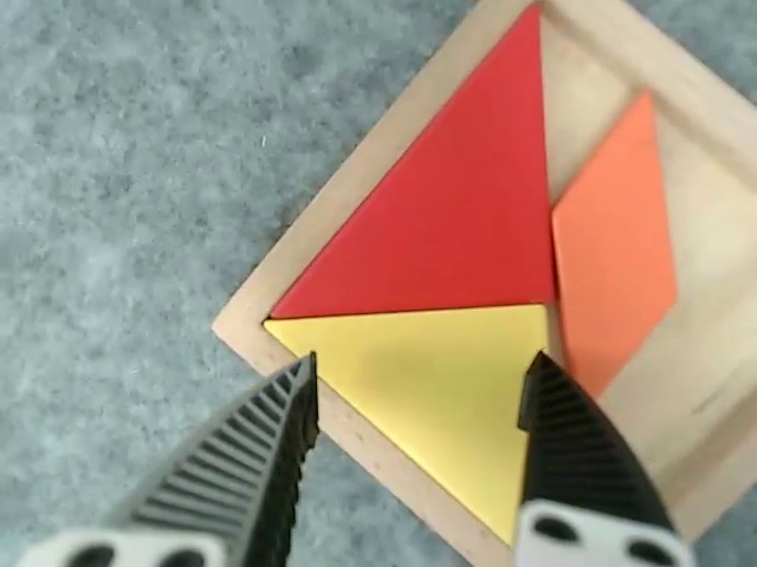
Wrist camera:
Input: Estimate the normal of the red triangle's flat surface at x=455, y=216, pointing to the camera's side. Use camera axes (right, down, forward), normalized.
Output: x=-0.11, y=0.07, z=-0.99
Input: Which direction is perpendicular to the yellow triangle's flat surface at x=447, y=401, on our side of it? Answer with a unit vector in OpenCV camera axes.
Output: x=-0.10, y=0.10, z=-0.99
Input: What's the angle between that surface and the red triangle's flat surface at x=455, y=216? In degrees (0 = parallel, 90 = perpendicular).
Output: 2°
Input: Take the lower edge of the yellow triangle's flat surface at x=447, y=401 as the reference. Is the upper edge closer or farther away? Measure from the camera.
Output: closer
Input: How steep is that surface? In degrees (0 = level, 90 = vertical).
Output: 2°
